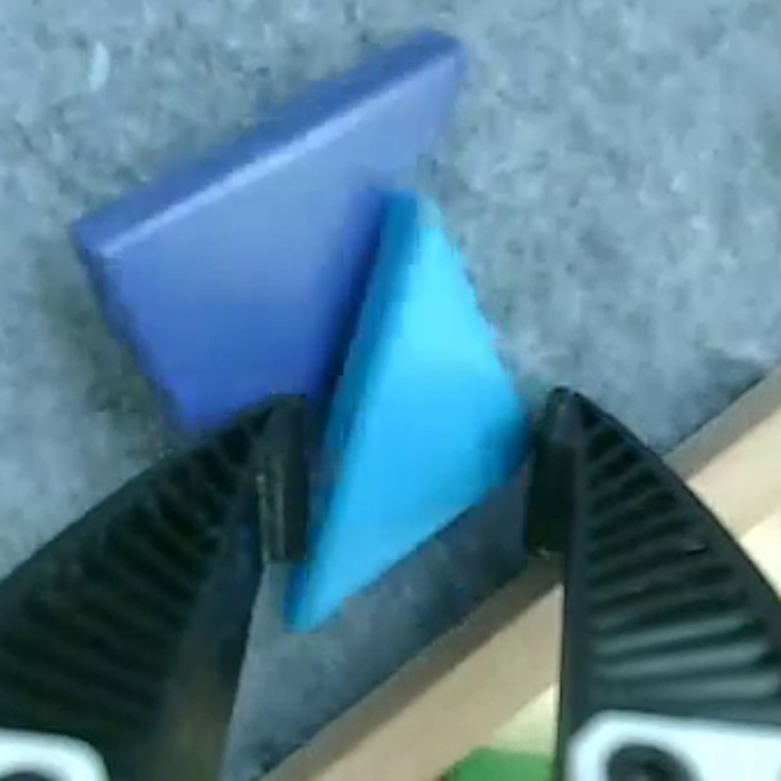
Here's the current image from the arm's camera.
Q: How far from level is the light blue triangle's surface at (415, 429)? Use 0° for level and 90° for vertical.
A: 24 degrees
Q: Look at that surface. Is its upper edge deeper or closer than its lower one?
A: Closer
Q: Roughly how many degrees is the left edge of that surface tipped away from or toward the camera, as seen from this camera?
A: Toward by 27 degrees
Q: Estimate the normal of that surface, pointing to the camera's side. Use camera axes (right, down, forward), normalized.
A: (0.40, 0.30, -0.87)
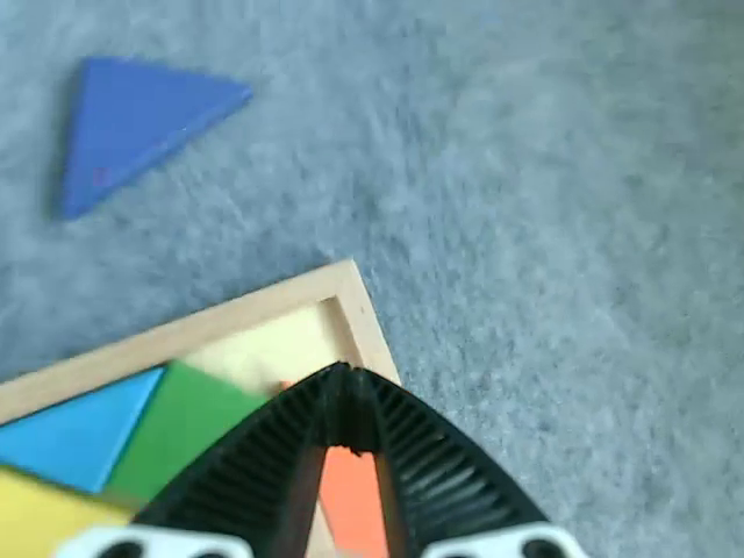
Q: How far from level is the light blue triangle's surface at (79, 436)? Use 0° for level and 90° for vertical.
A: 2 degrees
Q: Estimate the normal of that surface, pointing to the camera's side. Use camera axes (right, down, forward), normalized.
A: (0.27, -0.15, -0.95)
